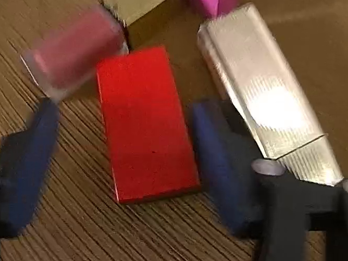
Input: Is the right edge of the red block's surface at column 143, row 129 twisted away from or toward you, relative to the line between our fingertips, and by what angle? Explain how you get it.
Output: Normal (right, down, forward): (-0.01, -0.30, -0.95)
Line between the fingertips: (0.99, -0.02, 0.16)
Result: 9 degrees toward me.
